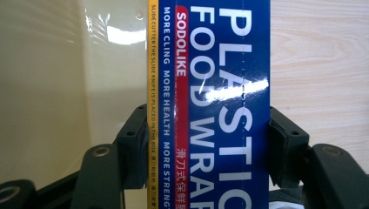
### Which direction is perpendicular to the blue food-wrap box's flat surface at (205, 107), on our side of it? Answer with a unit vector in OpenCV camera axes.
[0.10, 0.00, -1.00]

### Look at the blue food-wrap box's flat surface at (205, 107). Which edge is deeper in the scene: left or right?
Right

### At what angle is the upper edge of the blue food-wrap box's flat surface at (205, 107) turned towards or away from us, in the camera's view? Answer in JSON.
{"direction": "towards", "degrees": 1}

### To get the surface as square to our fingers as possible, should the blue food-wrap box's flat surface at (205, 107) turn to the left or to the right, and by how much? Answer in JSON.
{"turn": "left", "degrees": 6}

